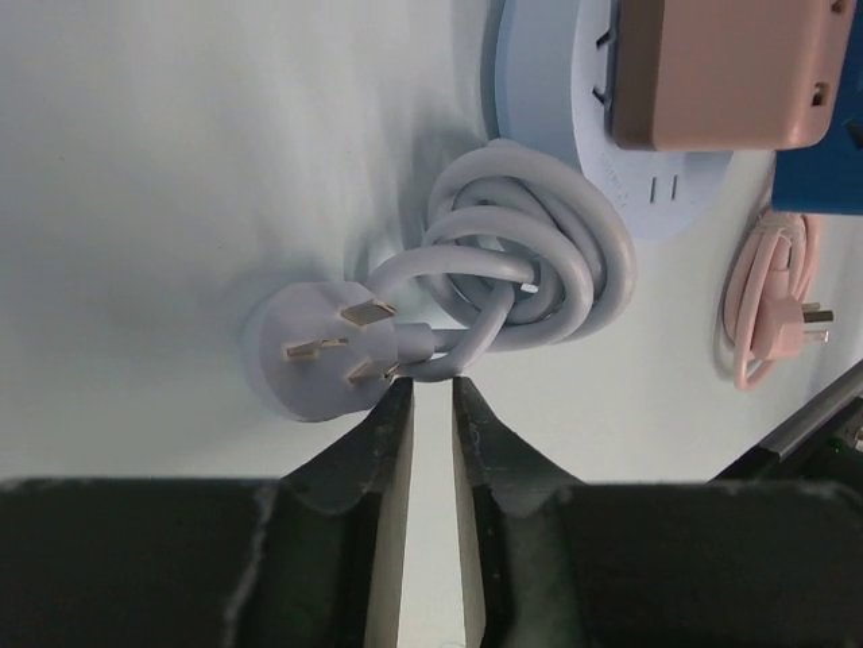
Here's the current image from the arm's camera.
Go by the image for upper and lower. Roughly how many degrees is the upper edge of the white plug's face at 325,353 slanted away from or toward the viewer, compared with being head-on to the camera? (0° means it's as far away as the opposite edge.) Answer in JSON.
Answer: {"direction": "toward", "degrees": 3}
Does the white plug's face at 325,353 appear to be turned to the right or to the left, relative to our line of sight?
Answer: right
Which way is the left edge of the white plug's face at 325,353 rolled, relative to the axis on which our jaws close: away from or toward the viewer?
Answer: toward
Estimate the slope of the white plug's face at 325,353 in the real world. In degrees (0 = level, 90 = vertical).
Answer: 22°
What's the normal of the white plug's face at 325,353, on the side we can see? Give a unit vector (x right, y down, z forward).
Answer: (0.38, -0.01, -0.92)
